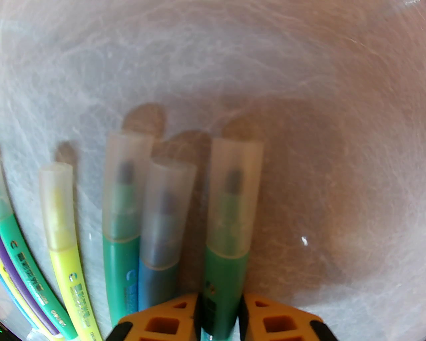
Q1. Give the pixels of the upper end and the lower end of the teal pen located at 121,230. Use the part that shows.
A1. 131,131 and 126,326

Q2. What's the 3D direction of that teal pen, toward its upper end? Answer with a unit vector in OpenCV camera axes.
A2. x=0.16, y=-0.98, z=-0.09

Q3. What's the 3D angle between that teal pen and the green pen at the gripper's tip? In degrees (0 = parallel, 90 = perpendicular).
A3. 6°

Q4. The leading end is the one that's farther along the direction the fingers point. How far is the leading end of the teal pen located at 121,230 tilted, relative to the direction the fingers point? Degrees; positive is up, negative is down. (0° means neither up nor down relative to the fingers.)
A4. 71

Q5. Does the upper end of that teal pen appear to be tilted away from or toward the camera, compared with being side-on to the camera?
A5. toward the camera

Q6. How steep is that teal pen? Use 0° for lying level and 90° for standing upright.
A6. 8°

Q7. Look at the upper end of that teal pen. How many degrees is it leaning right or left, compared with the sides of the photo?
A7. 1° right

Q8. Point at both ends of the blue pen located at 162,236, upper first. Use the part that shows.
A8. 175,159 and 154,312

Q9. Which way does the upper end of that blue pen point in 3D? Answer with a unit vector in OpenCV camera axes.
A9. x=0.20, y=-0.97, z=-0.12

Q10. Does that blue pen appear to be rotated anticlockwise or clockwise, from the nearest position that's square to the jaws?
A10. clockwise

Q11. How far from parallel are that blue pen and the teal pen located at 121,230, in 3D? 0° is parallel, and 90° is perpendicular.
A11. 3°

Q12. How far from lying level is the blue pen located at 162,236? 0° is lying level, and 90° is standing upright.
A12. 6°

